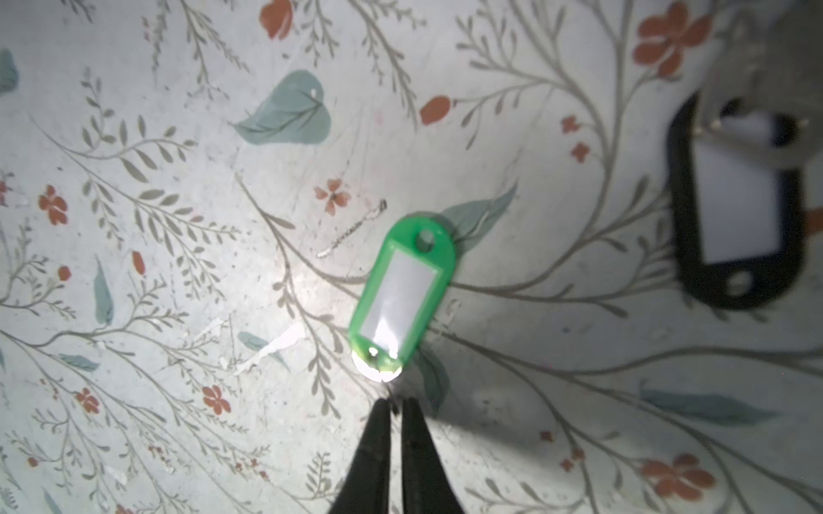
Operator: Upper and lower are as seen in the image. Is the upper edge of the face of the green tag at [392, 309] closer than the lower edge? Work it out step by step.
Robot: Normal (right, down, forward): (-0.26, 0.22, -0.94)
Result: Yes.
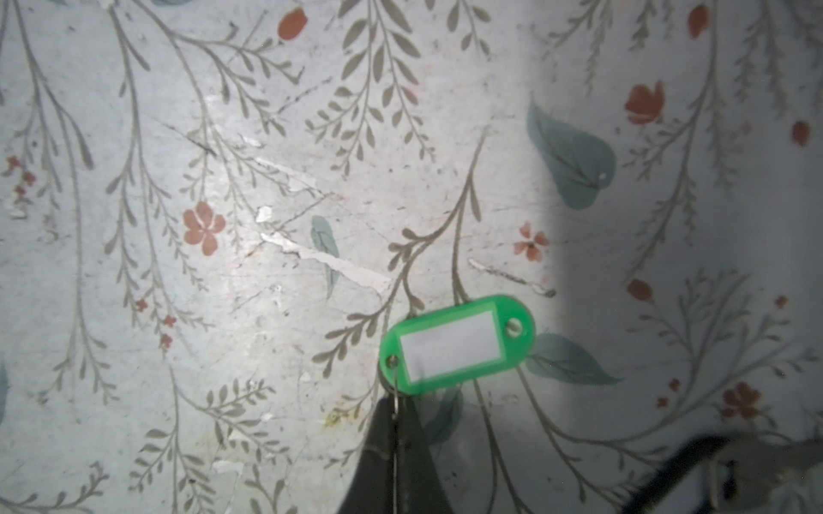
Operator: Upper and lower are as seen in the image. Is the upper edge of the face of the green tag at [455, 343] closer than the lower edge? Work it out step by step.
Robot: Normal (right, down, forward): (0.03, 0.14, -0.99)
Result: Yes.
